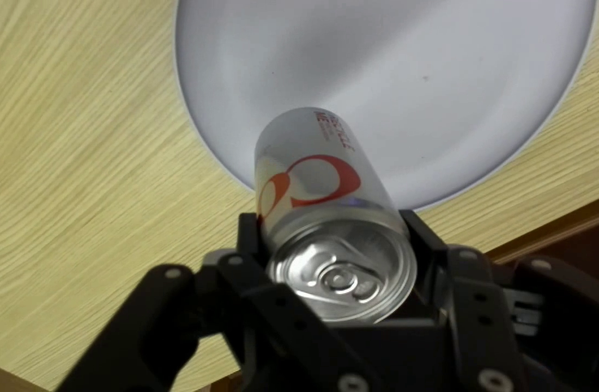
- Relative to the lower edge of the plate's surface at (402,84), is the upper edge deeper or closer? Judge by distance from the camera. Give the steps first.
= Normal (right, down, forward): x=0.03, y=0.59, z=-0.81
Result: Closer
